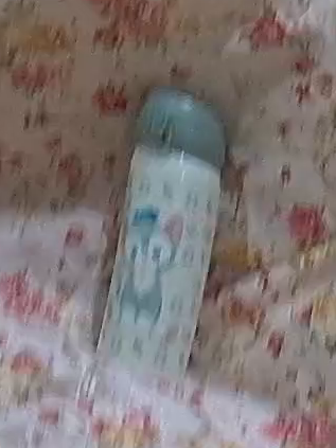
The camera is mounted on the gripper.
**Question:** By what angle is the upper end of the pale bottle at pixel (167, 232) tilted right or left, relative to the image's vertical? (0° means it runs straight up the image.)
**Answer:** Right by 10 degrees

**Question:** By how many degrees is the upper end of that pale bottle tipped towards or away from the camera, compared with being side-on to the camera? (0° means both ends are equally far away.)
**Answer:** Away from the camera by 5 degrees

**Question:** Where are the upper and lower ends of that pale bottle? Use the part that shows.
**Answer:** (187, 92) and (136, 371)

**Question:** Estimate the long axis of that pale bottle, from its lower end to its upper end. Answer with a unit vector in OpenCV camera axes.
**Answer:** (0.26, -0.96, 0.10)

